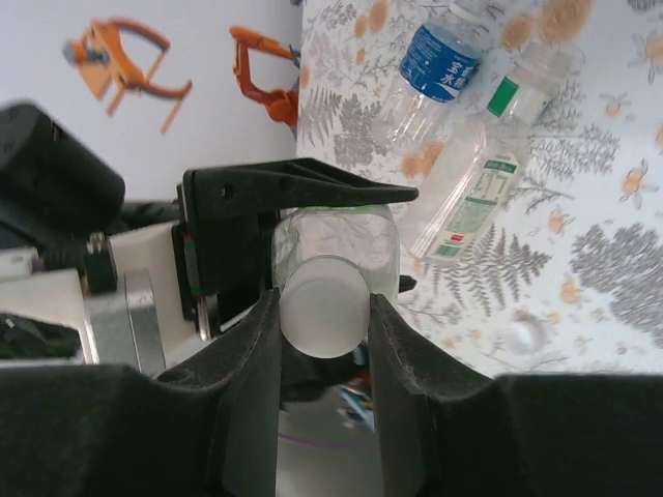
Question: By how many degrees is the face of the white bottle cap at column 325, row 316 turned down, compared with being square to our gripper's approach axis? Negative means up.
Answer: -33

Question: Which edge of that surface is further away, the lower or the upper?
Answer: lower

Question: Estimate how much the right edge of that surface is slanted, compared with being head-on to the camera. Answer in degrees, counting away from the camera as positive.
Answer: 4

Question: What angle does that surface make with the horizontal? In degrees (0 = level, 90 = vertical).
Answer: 65 degrees

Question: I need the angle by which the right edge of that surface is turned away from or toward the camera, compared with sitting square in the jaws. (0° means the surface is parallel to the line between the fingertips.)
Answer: 5 degrees away

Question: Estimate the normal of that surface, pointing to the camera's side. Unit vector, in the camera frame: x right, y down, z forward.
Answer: [0.07, 0.30, -0.95]

